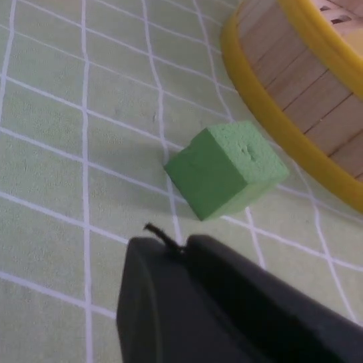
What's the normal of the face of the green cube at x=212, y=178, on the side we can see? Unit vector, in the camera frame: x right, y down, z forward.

[-0.63, 0.18, -0.76]

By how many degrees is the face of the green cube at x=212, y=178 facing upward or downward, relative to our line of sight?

13 degrees downward

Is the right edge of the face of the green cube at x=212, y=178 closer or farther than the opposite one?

closer

